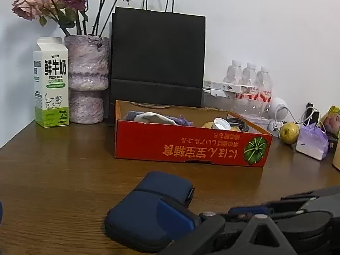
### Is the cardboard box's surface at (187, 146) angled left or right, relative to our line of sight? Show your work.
Normal (right, down, forward): (0.20, 0.31, -0.93)
Result: Right

